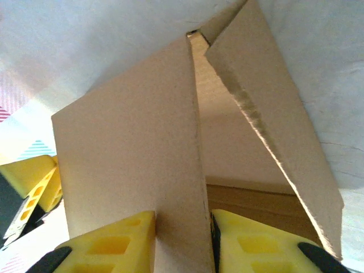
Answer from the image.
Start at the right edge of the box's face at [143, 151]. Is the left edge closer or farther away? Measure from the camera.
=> farther away
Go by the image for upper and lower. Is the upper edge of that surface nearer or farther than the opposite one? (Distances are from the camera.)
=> nearer
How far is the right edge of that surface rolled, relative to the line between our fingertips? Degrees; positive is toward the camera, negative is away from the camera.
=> 48
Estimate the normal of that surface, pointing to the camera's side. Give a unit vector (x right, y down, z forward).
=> x=-0.74, y=0.09, z=-0.67
